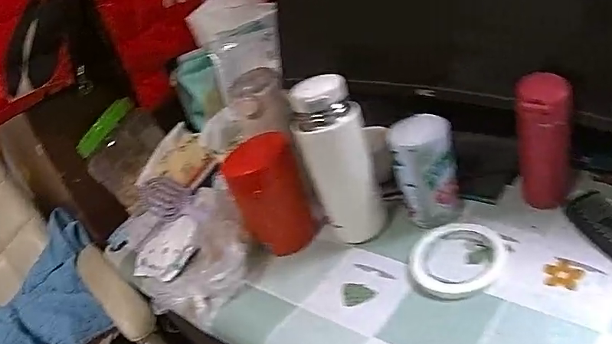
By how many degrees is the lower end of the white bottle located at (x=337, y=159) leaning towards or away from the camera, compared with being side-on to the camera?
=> away by 28°
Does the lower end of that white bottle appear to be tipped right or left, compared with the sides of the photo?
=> right
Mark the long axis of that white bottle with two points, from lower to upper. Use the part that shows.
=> (x=367, y=240) and (x=310, y=78)
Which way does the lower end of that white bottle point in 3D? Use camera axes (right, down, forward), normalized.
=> [0.36, 0.82, 0.45]
